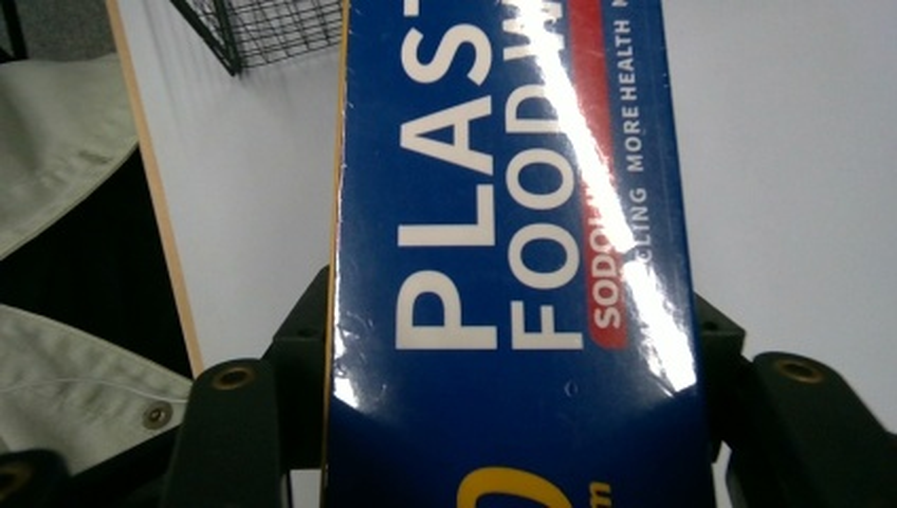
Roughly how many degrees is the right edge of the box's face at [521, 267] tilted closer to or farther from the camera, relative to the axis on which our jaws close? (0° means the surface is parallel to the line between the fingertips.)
4 degrees closer to the camera
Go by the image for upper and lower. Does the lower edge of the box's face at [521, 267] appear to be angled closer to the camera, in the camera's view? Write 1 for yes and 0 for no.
1
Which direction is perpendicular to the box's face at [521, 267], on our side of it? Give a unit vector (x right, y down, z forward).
[-0.07, -0.21, -0.97]
